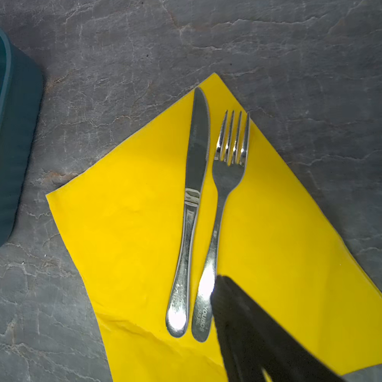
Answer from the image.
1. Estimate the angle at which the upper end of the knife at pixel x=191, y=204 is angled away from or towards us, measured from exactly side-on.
5 deg towards
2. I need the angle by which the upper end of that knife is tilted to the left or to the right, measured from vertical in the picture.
7 deg right
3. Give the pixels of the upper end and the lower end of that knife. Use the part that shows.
x=204, y=88 and x=176, y=337
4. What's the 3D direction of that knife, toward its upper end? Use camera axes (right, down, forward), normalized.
x=0.14, y=-0.99, z=-0.02
